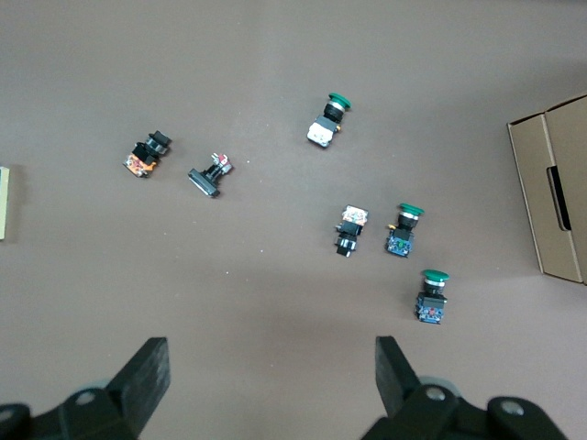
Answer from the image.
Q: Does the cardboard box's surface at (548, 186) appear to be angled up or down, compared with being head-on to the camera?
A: down
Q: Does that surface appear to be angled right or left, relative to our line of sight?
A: left
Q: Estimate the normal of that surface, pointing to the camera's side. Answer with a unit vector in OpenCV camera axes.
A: (-0.97, 0.24, 0.05)
